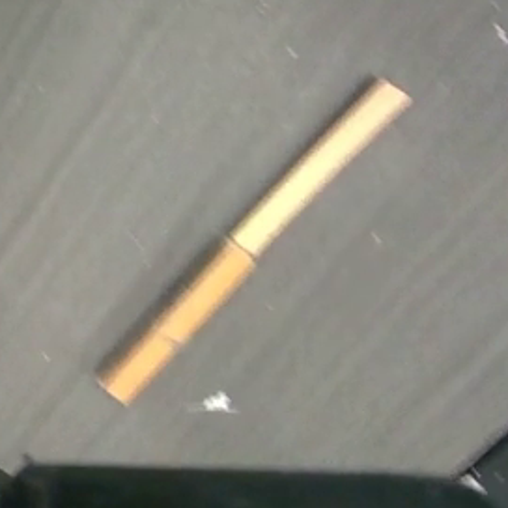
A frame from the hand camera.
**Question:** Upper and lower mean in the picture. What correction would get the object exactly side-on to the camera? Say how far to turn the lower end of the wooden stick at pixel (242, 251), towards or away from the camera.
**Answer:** Turn it 1 deg towards the camera.

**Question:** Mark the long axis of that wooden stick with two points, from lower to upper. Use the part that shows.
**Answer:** (112, 396) and (391, 84)

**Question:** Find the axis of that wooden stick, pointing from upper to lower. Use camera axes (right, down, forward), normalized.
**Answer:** x=-0.62, y=0.78, z=0.01

